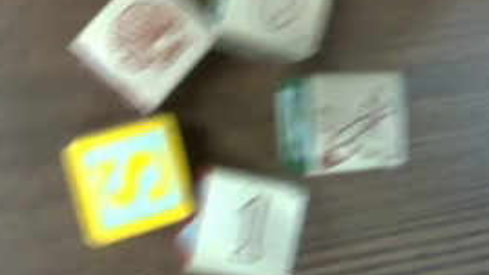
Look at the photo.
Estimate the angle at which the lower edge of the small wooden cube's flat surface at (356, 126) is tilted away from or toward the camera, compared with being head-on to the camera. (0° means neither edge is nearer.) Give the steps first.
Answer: Normal (right, down, forward): x=0.23, y=0.06, z=-0.97
Result: 2 degrees away
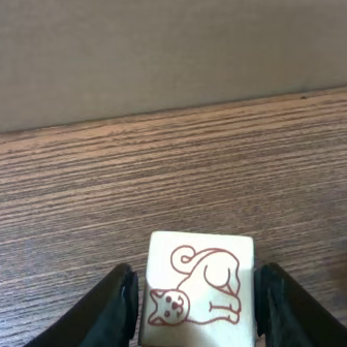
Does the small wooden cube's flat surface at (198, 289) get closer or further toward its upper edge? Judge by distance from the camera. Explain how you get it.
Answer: Normal (right, down, forward): x=-0.04, y=-0.47, z=-0.88
Result: further
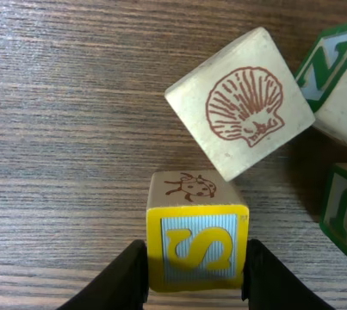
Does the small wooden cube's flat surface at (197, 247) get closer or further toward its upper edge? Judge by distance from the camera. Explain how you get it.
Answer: Normal (right, down, forward): x=-0.01, y=0.27, z=-0.96
Result: closer
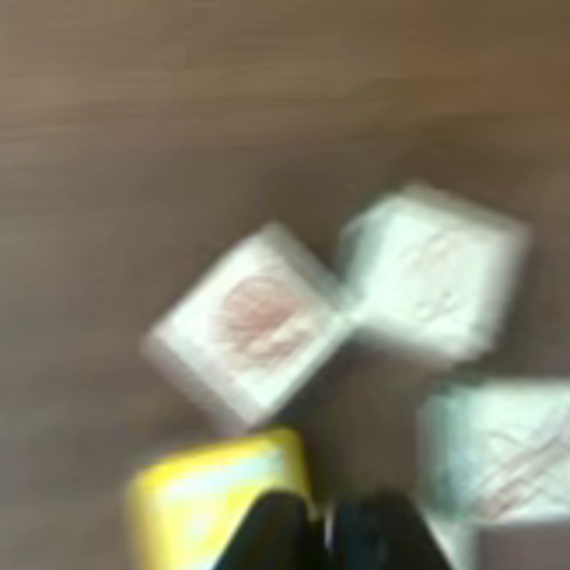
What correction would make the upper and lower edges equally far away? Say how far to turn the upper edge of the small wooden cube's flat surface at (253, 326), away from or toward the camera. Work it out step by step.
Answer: Normal (right, down, forward): x=0.09, y=-0.04, z=-1.00
Result: 0 degrees
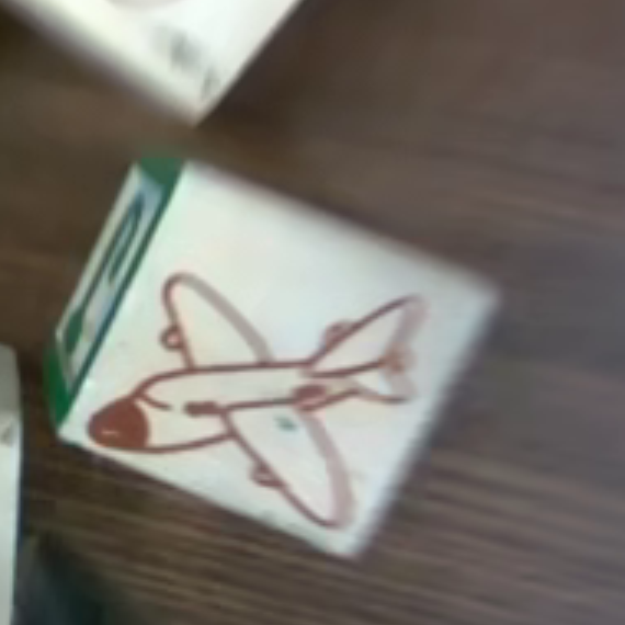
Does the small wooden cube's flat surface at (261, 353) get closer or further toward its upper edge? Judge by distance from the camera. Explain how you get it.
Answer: Normal (right, down, forward): x=0.25, y=0.23, z=-0.94
Result: closer
